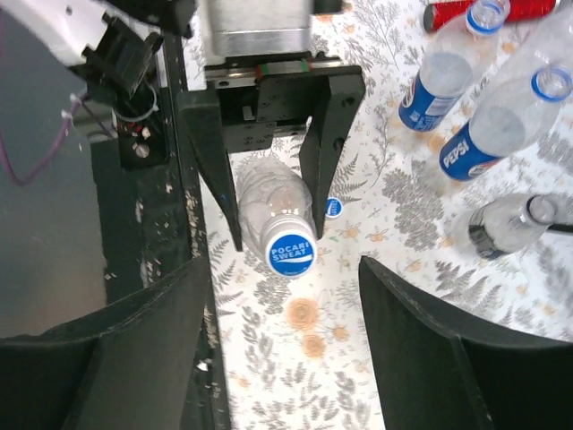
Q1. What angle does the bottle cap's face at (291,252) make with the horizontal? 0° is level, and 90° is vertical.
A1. 30°

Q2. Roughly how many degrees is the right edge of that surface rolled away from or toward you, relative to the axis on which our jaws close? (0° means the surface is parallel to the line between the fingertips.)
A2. 5° away

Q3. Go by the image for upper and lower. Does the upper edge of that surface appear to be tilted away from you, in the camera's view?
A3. no

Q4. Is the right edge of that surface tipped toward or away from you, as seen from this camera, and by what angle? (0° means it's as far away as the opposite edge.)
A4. 6° away

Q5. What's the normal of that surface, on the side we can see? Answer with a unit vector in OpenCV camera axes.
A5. (0.09, 0.27, -0.96)

